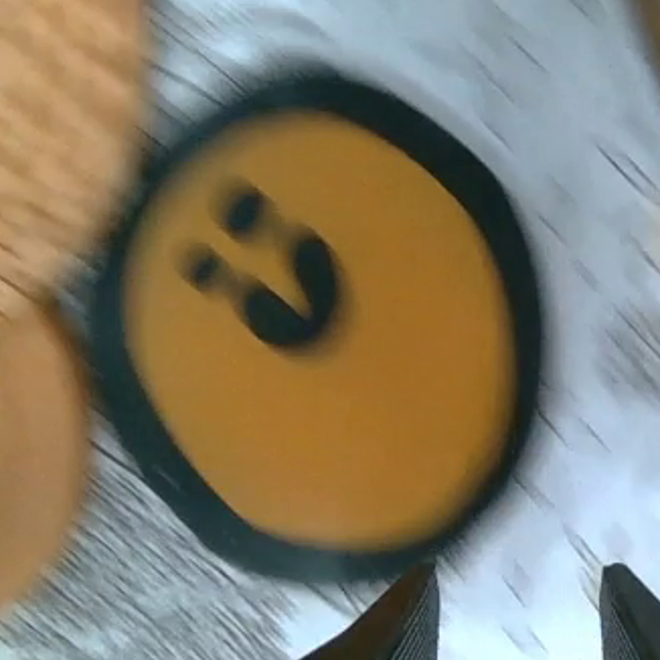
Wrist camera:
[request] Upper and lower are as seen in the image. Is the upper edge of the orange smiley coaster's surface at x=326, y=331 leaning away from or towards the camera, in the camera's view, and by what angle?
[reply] 6 deg towards
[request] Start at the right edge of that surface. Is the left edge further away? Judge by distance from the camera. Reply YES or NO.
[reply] YES
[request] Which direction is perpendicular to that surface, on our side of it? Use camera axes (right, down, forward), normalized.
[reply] x=-0.19, y=0.11, z=-0.98
